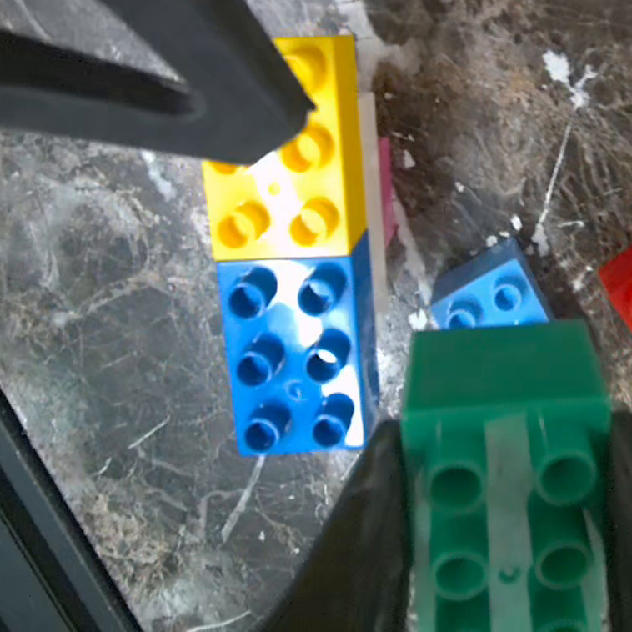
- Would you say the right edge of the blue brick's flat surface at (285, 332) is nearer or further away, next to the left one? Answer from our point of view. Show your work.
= Normal (right, down, forward): (-0.21, 0.44, -0.87)
Result: nearer
